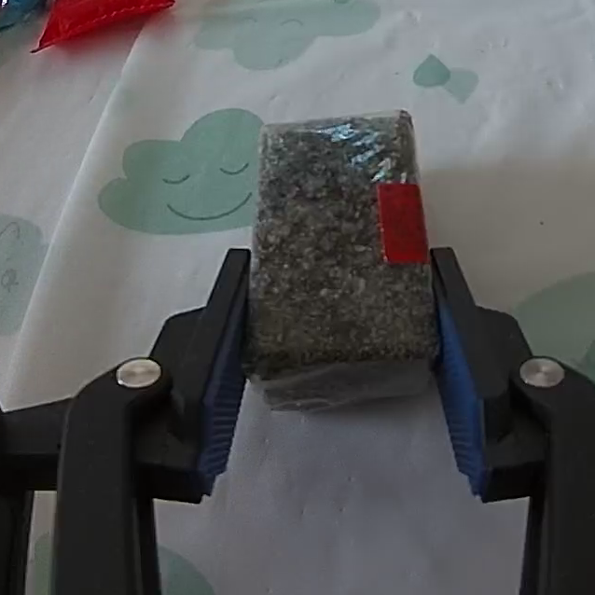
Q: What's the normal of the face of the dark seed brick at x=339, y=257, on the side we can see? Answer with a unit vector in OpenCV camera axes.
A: x=-0.16, y=-0.38, z=-0.91
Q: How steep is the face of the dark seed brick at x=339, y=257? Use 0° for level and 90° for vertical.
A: 3 deg
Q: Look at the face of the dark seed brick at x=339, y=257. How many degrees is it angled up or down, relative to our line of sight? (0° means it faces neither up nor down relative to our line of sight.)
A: Up by 26 deg
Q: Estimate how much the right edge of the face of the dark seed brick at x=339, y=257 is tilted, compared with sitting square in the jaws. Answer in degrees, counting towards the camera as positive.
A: 6
